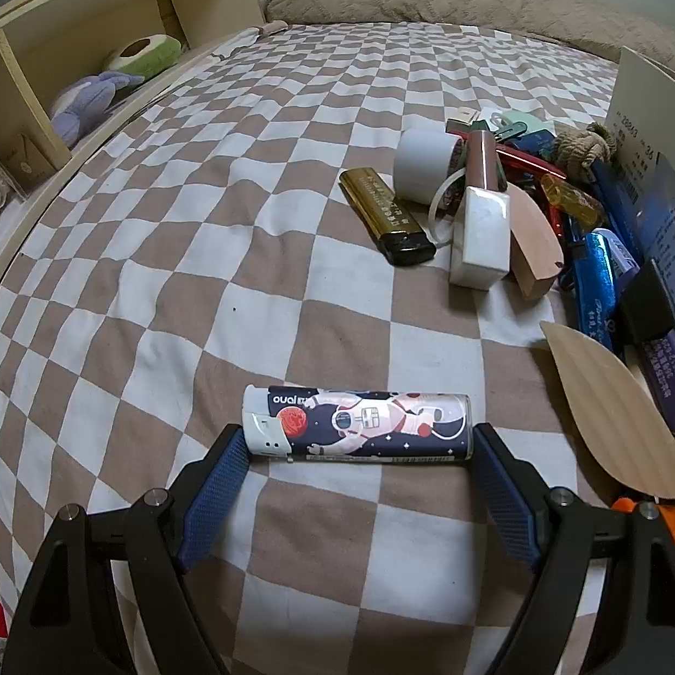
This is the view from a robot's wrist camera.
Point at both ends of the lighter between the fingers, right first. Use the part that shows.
column 473, row 433 and column 241, row 416
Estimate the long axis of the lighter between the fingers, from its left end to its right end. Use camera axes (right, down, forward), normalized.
x=1.00, y=0.07, z=-0.06
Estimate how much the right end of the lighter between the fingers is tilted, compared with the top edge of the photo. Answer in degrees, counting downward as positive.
4
